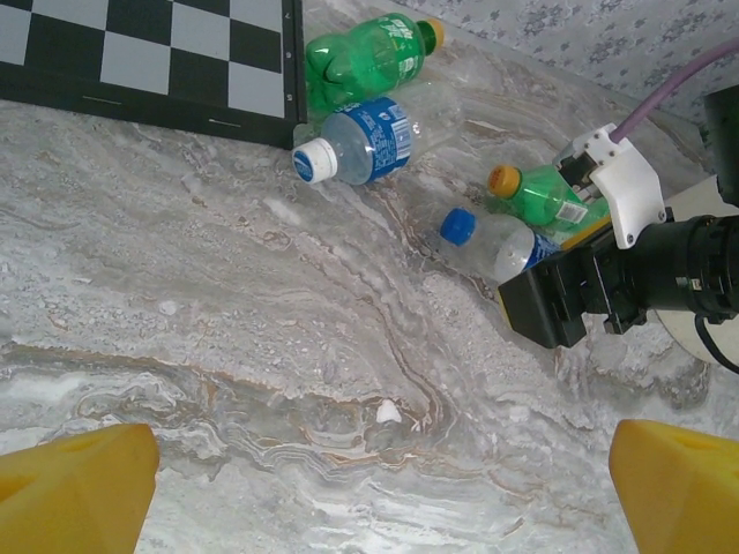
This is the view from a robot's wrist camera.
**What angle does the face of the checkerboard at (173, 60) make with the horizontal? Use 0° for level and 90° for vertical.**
0°.

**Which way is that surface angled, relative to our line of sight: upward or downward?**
Upward.

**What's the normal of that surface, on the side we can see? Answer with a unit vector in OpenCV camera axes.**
x=0.42, y=-0.27, z=-0.86

